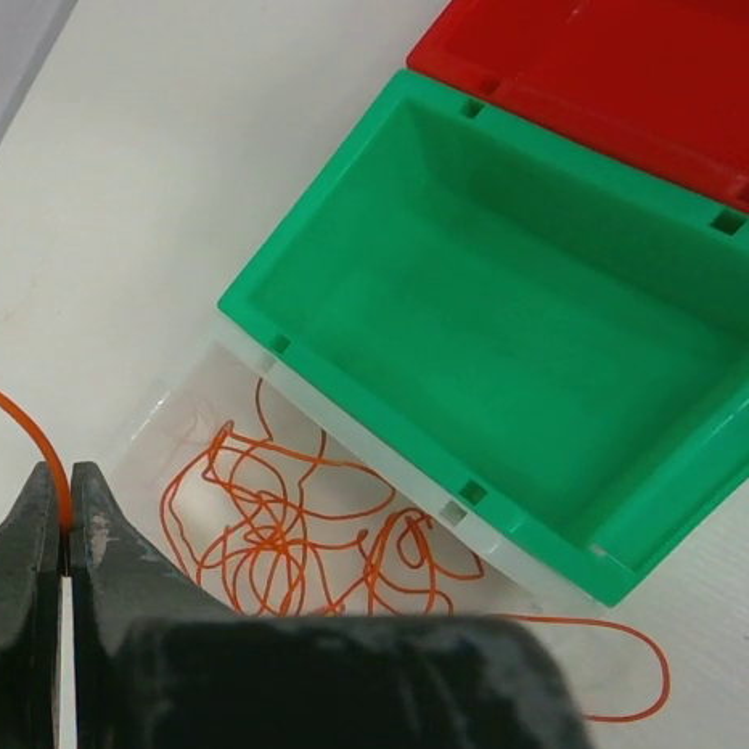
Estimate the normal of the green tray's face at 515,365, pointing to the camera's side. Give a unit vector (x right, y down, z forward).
x=-0.17, y=-0.18, z=-0.97

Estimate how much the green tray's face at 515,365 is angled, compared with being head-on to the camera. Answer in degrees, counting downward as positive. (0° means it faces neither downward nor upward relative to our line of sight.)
-11

